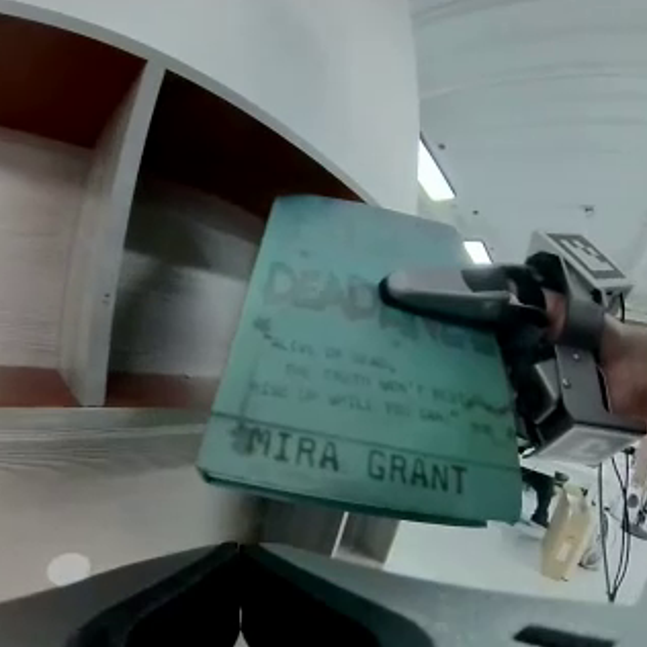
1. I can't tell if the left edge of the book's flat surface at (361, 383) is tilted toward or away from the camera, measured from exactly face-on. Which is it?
toward
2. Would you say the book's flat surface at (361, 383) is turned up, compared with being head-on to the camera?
yes
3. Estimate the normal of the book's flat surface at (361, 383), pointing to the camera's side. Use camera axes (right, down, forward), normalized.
x=0.19, y=-0.64, z=-0.74
